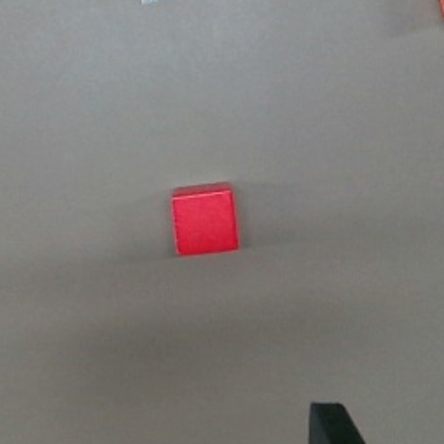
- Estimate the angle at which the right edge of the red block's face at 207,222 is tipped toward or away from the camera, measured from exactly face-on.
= 3 deg away
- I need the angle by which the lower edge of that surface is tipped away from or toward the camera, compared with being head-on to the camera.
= 7 deg away
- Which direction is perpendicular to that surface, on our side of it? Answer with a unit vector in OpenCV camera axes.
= [0.08, 0.13, -0.99]
